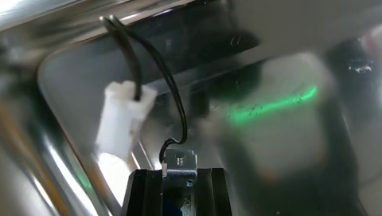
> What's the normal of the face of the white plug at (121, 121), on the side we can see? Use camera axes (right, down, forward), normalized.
[0.04, 0.51, -0.86]
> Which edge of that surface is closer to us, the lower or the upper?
the upper edge
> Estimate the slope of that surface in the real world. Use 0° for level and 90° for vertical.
1 degree
